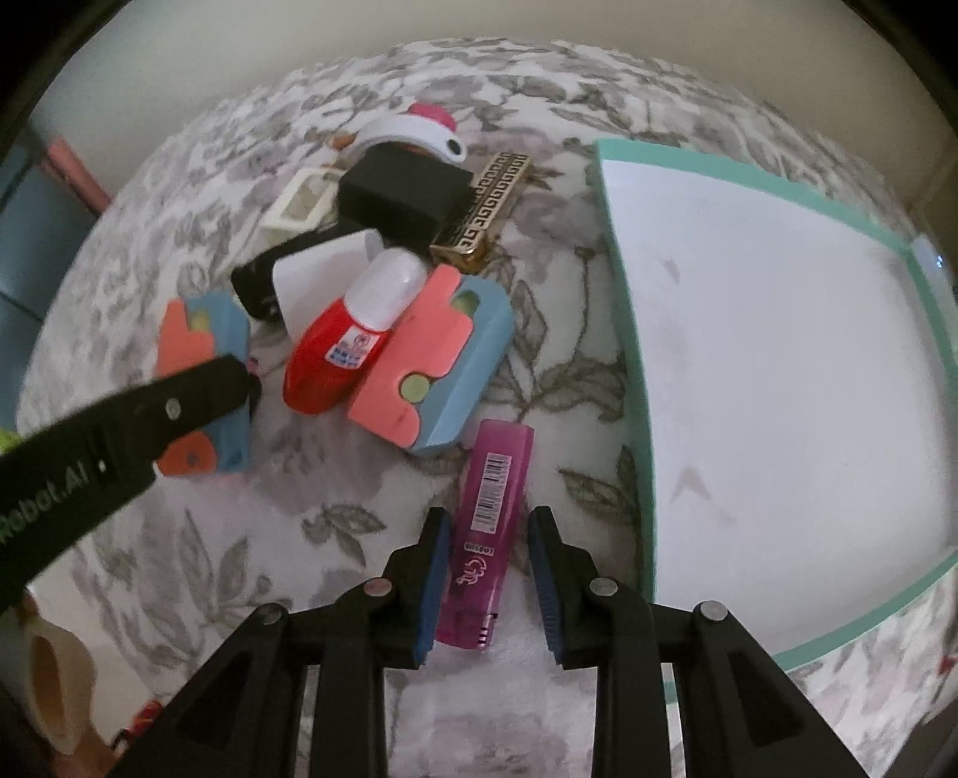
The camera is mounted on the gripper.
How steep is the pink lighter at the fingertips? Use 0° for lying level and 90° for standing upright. 4°
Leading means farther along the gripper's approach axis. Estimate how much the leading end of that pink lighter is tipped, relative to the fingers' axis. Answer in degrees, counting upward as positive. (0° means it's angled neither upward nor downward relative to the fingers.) 58
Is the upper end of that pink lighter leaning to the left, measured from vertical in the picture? no
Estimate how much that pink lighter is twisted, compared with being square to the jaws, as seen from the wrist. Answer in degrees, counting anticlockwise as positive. -12
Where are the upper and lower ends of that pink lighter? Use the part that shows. (504, 421) and (463, 648)
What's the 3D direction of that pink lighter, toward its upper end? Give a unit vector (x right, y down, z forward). (0.18, -0.91, 0.38)
